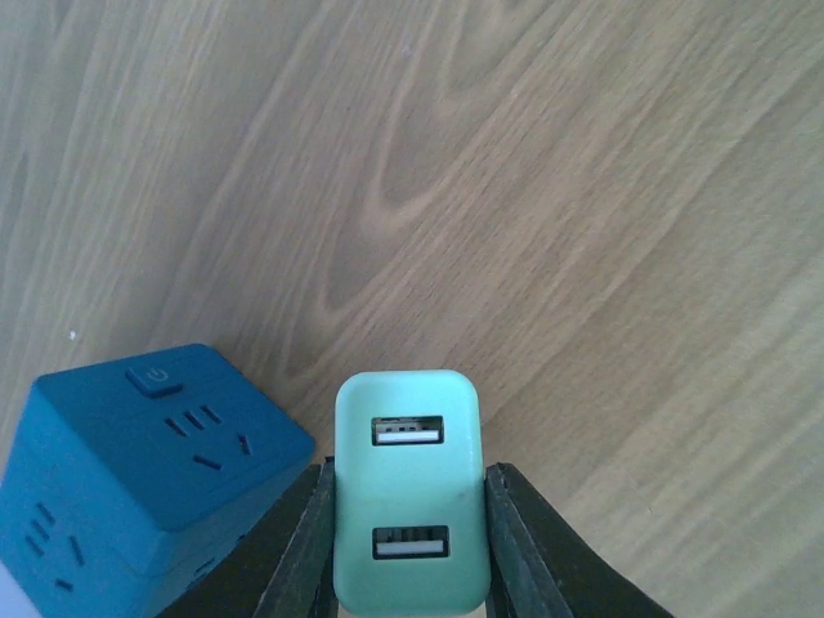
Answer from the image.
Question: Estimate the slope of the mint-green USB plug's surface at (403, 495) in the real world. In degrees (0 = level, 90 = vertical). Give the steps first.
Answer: Normal (right, down, forward): [-0.01, -0.34, -0.94]
Up: [-0.42, 0.10, -0.90]
Result: 35 degrees

